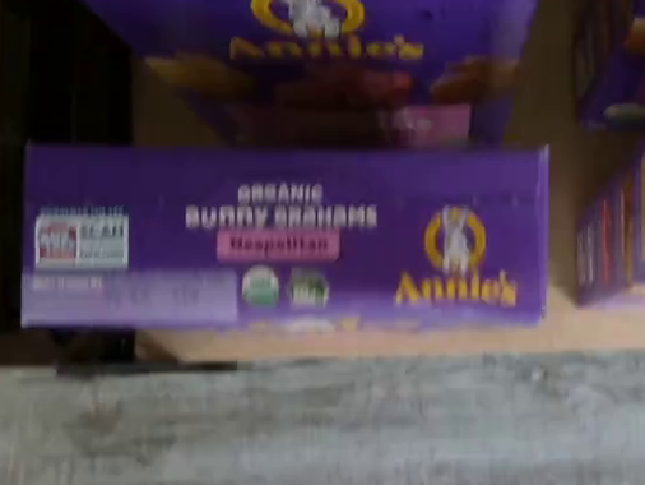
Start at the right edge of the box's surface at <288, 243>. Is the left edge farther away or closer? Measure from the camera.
Farther away.
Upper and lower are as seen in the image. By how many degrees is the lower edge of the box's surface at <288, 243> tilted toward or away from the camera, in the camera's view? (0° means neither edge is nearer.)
Toward the camera by 7 degrees.
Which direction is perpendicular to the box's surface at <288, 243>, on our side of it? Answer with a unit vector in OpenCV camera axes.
(-0.17, -0.13, -0.98)
